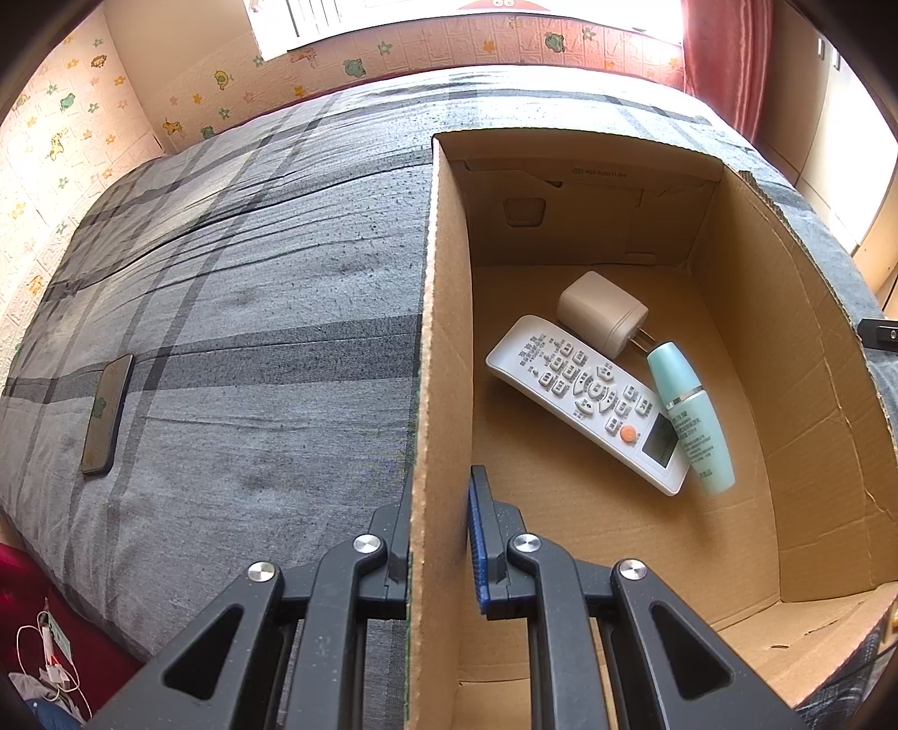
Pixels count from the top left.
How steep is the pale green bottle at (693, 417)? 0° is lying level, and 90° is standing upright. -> 9 deg
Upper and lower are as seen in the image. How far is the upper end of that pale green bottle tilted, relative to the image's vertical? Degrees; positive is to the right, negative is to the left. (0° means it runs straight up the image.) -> -24
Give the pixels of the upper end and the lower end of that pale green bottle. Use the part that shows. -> (657, 346) and (723, 492)
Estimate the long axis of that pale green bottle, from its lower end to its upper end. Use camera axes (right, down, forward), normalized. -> x=-0.35, y=-0.85, z=0.39
